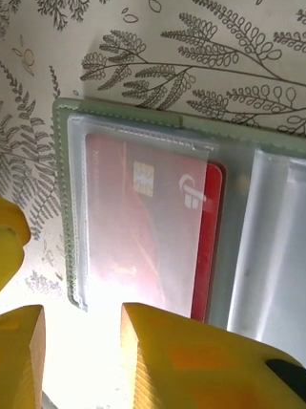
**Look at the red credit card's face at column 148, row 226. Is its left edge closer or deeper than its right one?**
deeper

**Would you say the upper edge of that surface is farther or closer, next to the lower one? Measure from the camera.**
closer

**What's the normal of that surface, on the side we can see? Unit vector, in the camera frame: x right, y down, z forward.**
(-0.60, 0.35, -0.72)

